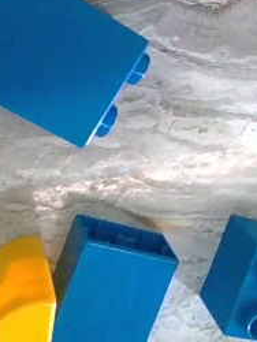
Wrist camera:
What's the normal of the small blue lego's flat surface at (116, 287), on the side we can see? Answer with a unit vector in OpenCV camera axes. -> x=0.24, y=0.42, z=-0.88
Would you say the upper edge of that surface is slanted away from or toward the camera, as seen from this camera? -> Toward
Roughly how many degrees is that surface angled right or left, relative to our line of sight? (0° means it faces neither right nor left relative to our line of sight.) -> Right by 16°
